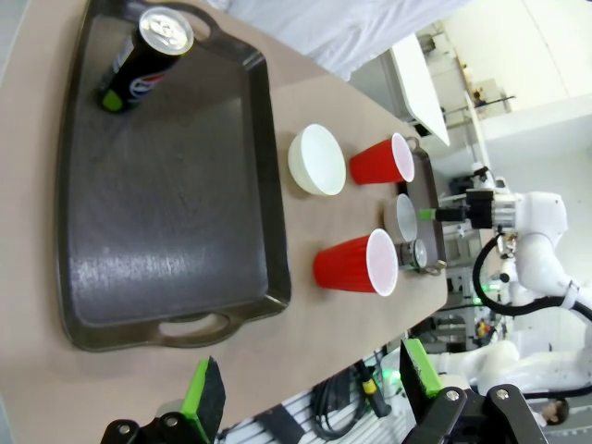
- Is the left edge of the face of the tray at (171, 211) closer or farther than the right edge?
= closer
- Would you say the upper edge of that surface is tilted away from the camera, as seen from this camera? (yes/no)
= yes
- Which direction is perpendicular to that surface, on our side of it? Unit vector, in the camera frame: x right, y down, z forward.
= (0.76, -0.17, -0.62)
